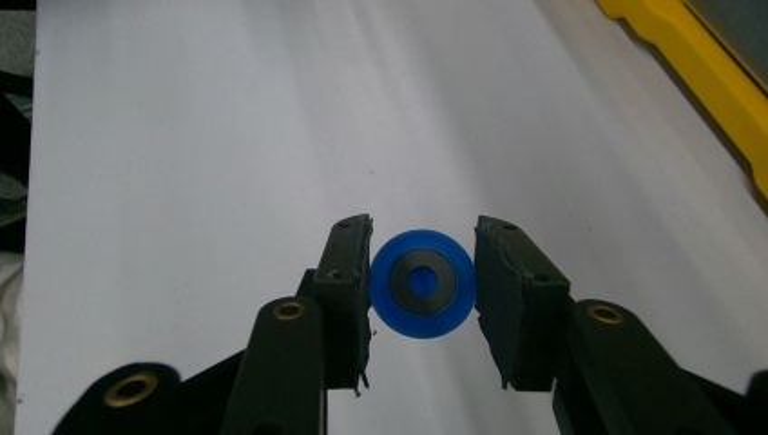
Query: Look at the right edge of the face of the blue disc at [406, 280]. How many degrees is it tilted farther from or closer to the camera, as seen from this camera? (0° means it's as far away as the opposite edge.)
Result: 4 deg closer to the camera
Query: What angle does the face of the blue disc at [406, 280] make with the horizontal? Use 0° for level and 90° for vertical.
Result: 12 deg
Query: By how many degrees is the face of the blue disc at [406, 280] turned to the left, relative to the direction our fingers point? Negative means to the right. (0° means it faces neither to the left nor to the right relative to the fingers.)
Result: 9
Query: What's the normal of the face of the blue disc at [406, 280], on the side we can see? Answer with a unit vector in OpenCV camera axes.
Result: [-0.12, -0.18, -0.98]
